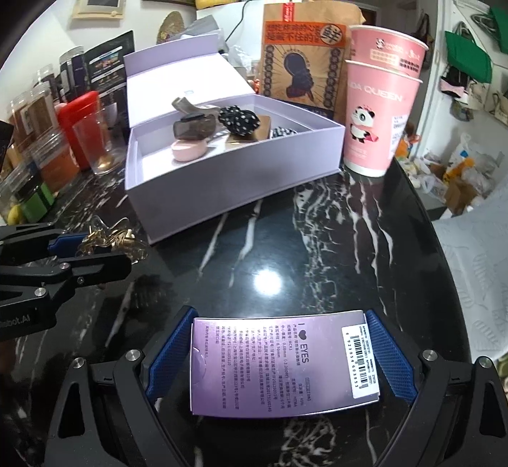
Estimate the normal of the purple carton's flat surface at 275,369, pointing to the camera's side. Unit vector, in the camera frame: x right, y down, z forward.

[-0.06, -0.64, -0.77]

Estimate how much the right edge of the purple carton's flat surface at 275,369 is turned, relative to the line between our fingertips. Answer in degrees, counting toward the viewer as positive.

-2

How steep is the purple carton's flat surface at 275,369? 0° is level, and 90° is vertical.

4°.

